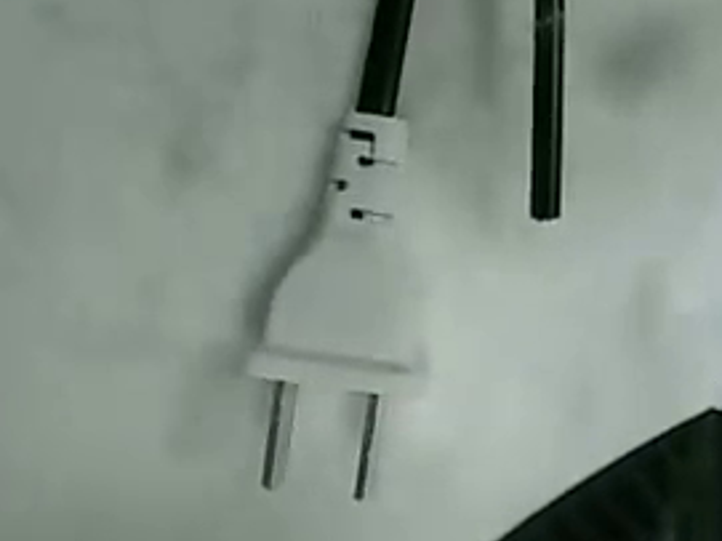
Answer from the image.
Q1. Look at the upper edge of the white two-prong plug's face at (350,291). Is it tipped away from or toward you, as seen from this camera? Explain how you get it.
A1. Normal (right, down, forward): x=-0.25, y=0.14, z=-0.96
Result: Toward

